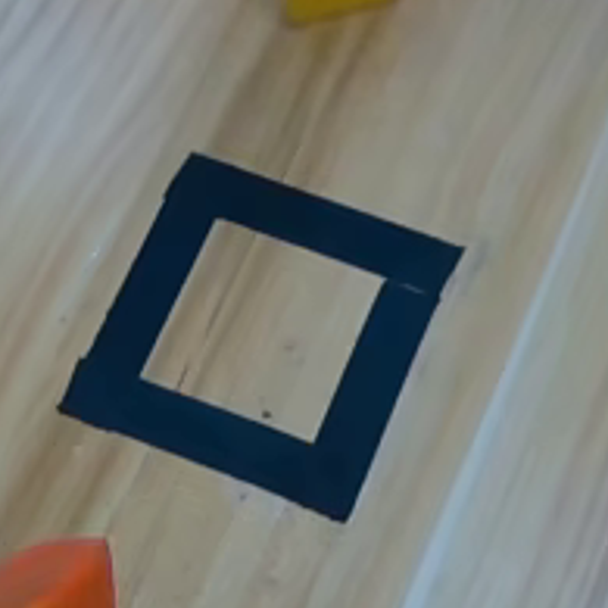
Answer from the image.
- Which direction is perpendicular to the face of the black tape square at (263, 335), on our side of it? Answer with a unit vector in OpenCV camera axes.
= x=-0.13, y=-0.43, z=-0.90
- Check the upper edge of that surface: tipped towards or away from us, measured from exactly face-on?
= Away
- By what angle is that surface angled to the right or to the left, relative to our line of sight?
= 10° left
